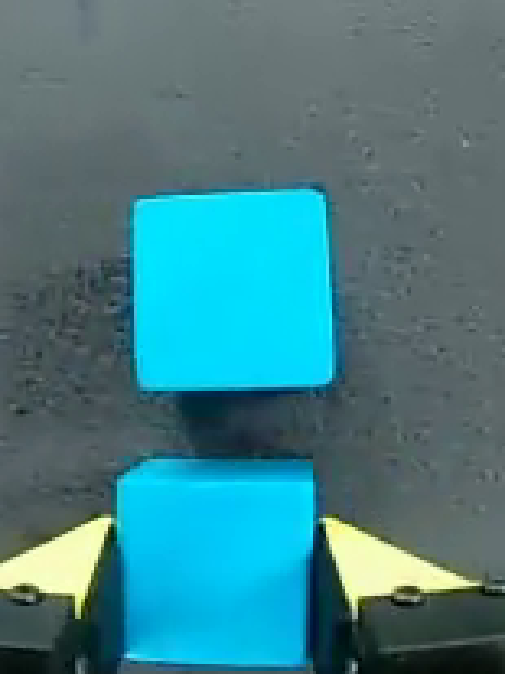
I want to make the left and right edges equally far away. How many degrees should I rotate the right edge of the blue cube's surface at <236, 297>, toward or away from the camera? Turn it 5 degrees away from the camera
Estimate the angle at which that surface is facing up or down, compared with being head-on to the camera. 8 degrees up
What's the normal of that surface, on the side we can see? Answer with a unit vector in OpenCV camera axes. [-0.07, -0.07, -1.00]
